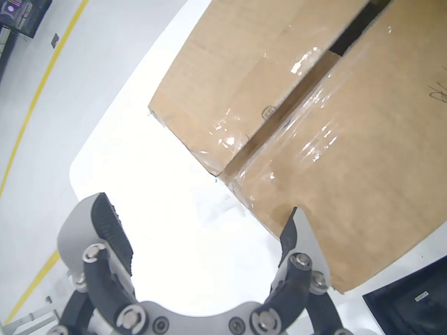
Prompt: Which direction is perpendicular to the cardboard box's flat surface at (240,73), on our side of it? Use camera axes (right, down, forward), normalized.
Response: x=-0.37, y=-0.17, z=-0.91

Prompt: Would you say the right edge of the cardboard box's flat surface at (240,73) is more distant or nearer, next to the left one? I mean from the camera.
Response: Nearer.

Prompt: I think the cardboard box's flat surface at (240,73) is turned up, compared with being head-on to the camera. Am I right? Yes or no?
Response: Yes.

